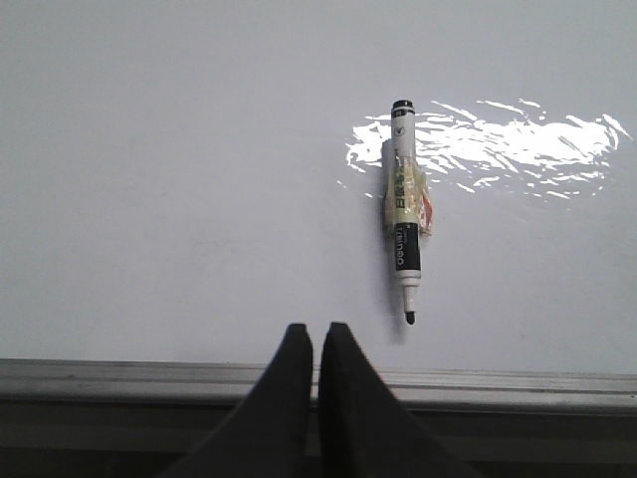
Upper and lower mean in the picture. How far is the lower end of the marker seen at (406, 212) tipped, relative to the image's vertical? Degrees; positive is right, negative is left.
2

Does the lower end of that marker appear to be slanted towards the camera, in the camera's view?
yes

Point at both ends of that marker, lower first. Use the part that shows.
(411, 324) and (403, 99)

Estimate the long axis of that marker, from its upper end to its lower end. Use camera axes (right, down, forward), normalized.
(-0.01, 0.98, -0.21)

